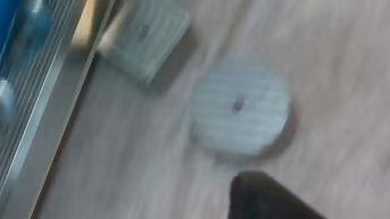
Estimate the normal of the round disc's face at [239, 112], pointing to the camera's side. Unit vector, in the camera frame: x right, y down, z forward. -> [-0.26, -0.23, -0.94]
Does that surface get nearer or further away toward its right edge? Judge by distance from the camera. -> Nearer.
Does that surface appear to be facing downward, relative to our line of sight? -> No.
